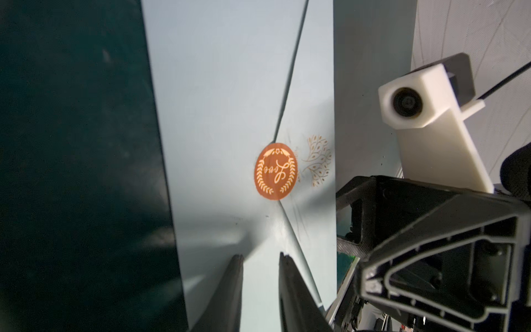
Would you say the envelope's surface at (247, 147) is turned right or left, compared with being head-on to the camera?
right
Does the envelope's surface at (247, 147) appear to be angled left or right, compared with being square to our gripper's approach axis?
right
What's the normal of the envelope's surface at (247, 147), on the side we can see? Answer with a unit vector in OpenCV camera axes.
(0.68, 0.17, -0.71)
